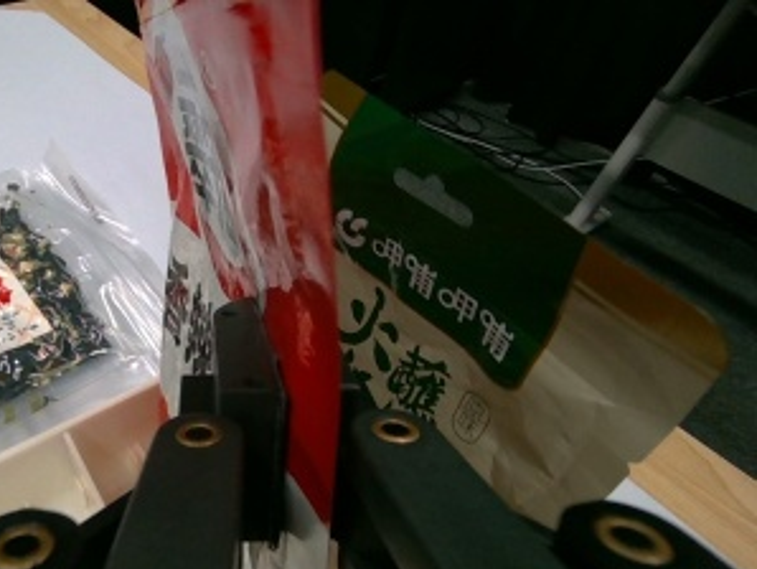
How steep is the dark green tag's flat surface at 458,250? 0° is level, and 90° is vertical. 90°.
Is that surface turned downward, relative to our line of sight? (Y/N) Y
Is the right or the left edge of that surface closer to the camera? The right edge.
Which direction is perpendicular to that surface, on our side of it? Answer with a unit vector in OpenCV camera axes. [-0.72, 0.29, -0.63]
